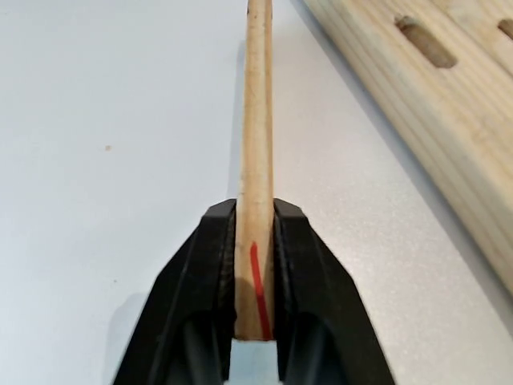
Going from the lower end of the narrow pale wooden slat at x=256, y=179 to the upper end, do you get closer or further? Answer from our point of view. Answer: further
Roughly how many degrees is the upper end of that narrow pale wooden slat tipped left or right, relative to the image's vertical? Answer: right by 1 degree
